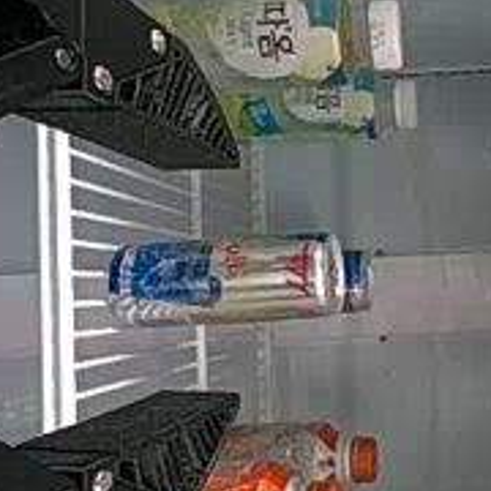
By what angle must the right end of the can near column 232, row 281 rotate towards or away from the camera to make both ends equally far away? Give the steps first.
Ends: right column 341, row 274; left column 109, row 289
Axis, left to right (right, down, forward): x=0.94, y=-0.07, z=-0.32
Result: turn it 21° away from the camera
